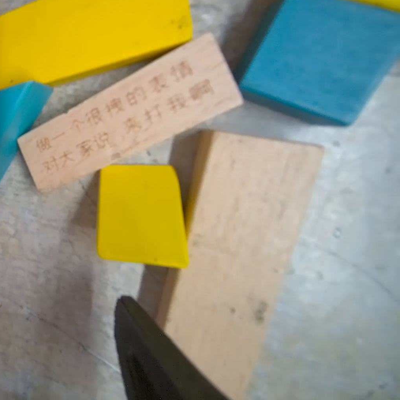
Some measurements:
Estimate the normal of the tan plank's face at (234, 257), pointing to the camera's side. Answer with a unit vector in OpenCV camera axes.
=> x=0.24, y=0.24, z=-0.94
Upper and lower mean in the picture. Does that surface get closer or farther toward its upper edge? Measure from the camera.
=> closer
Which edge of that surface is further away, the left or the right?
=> right
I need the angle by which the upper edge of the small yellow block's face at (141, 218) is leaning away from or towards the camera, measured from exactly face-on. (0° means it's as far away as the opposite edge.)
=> away by 7°
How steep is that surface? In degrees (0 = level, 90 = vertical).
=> 25°
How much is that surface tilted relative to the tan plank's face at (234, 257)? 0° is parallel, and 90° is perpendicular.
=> 25°
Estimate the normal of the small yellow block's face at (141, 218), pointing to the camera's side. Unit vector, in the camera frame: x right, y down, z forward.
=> x=0.19, y=-0.19, z=-0.96
